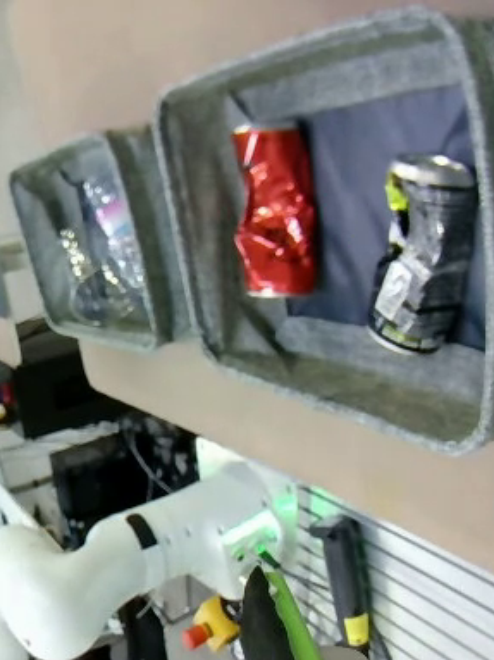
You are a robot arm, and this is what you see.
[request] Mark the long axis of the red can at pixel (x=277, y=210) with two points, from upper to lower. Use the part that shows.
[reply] (x=274, y=125) and (x=277, y=295)
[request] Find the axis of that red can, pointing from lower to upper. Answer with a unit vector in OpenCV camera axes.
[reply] x=0.03, y=-0.96, z=-0.27
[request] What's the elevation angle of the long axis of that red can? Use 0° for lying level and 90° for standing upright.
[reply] 6°
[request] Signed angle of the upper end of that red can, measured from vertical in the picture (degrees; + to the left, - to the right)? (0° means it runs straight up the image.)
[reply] 1
